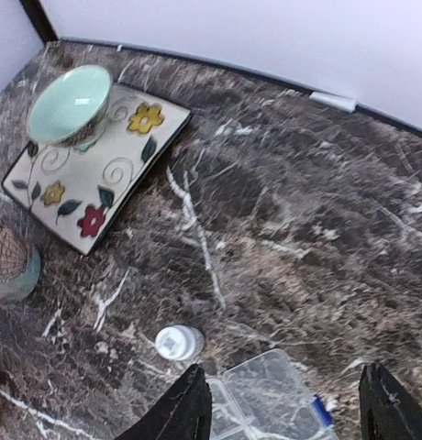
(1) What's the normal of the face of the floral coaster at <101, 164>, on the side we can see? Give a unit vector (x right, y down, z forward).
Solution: [-0.19, -0.39, -0.90]
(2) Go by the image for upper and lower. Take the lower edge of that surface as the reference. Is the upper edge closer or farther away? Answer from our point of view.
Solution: farther away
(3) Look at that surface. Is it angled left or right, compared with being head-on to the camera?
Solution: left
